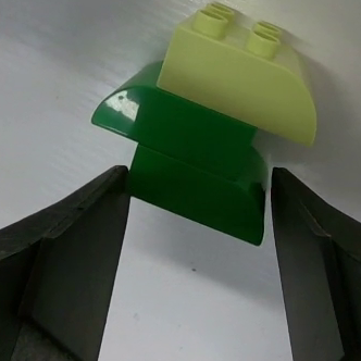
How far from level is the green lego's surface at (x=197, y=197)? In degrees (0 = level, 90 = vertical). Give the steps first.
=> Normal (right, down, forward): x=-0.27, y=0.49, z=-0.83
Up: x=-0.23, y=0.49, z=-0.84
Result: 2°.
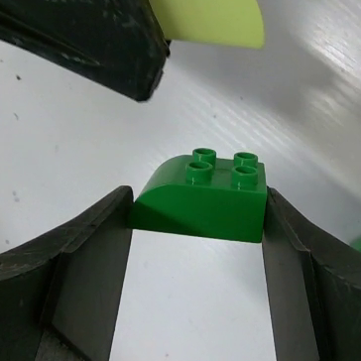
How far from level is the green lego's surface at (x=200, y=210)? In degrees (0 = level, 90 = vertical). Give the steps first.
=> Normal (right, down, forward): x=-0.19, y=0.36, z=-0.92
Up: x=-0.44, y=0.18, z=-0.88
Result: 18°.
